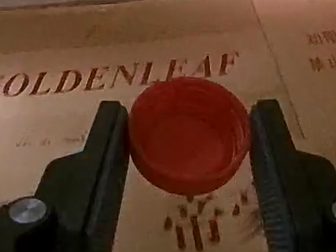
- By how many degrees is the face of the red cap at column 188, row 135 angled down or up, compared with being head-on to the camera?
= 11° up
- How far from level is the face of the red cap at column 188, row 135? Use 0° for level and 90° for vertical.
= 15°
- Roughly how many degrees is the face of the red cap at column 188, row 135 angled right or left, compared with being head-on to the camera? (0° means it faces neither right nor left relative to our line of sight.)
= 6° right
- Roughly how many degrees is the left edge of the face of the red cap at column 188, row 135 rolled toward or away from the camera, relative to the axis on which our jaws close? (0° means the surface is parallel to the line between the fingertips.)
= 6° toward
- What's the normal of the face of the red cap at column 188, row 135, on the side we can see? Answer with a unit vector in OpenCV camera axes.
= (0.07, -0.21, -0.98)
